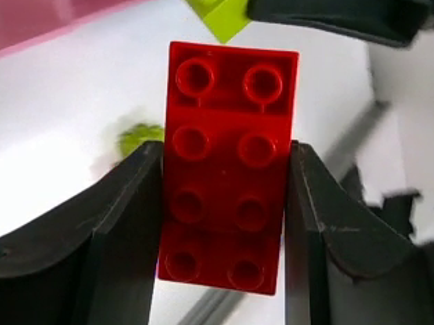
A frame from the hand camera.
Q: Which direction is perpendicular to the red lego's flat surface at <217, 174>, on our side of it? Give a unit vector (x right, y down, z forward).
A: (-0.13, 0.22, -0.97)
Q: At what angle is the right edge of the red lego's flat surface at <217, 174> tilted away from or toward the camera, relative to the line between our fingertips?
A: 5° toward the camera.
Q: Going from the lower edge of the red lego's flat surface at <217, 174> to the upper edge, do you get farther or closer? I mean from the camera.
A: Closer.
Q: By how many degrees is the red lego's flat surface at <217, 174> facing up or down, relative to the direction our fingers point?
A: 45° up.
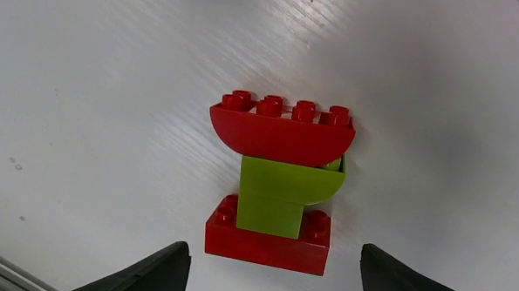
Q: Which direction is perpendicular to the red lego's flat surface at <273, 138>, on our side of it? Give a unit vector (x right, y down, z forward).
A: (-0.21, 0.26, -0.94)
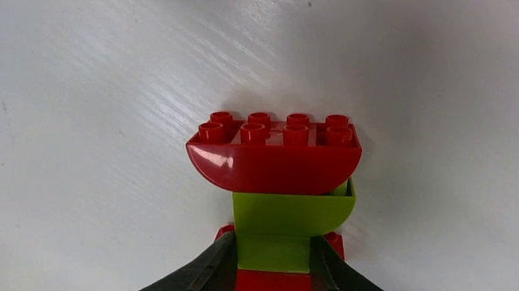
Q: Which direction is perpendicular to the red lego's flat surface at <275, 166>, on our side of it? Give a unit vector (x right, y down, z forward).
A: (-0.10, 0.36, -0.93)
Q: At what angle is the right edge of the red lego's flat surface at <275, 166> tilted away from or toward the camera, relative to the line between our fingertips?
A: 1° toward the camera.
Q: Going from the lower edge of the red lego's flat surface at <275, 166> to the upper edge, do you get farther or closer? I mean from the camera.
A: Closer.
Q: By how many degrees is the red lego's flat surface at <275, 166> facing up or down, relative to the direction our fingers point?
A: 20° up.
